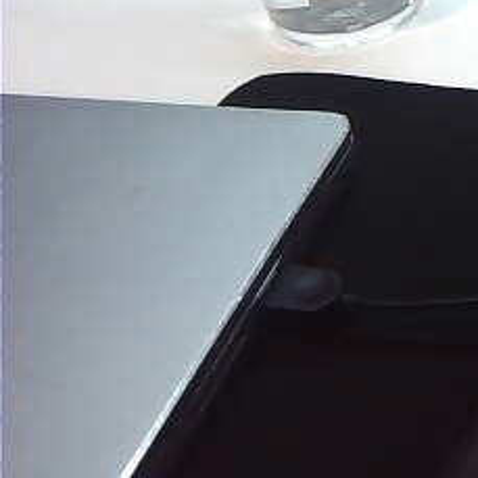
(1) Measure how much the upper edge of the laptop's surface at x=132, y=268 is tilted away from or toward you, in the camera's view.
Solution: 47° away
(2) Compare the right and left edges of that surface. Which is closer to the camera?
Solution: right
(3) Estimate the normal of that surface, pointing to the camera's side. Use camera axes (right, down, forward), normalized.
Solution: [-0.28, -0.70, -0.65]
